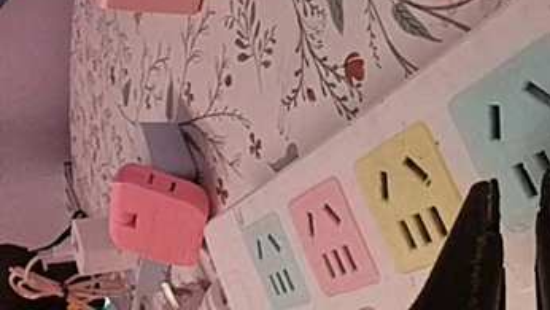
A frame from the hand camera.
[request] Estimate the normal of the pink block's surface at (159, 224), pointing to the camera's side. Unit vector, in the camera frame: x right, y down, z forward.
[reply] (-0.07, 0.68, -0.73)
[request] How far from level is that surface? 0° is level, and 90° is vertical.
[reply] 59°
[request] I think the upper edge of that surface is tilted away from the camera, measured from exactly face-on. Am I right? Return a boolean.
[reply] false
